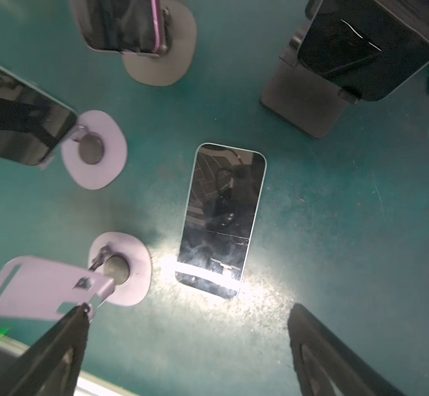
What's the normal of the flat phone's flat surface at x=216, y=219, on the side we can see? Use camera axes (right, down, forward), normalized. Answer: [-0.13, 0.09, -0.99]
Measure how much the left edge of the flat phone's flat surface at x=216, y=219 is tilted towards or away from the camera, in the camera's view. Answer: Away by 7 degrees
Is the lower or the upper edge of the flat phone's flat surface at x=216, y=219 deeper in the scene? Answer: Lower
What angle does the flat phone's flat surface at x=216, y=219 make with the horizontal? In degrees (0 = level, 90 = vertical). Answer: 2 degrees
